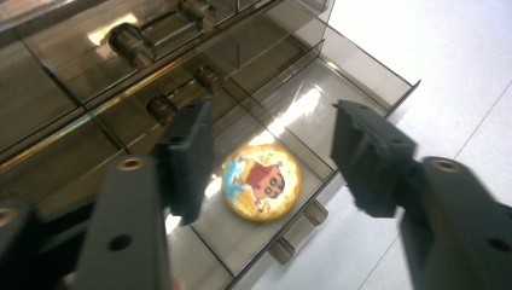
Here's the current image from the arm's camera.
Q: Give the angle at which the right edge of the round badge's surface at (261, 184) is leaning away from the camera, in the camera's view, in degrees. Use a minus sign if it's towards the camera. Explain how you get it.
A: Normal (right, down, forward): x=0.08, y=-0.45, z=-0.89
Result: 6
